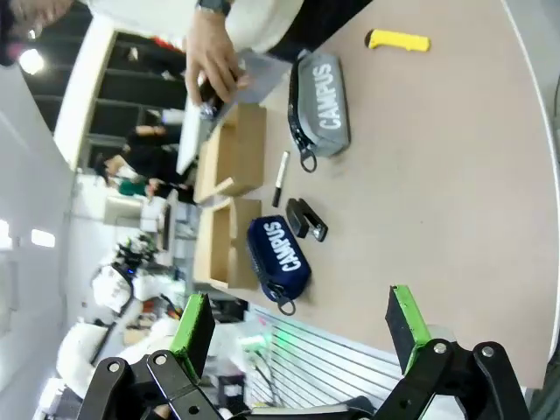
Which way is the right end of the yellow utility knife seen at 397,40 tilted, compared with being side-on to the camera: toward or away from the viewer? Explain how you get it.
Ends: right 429,45; left 365,36
Axis, left to right (right, down, forward): [0.42, 0.49, -0.76]
Result: toward
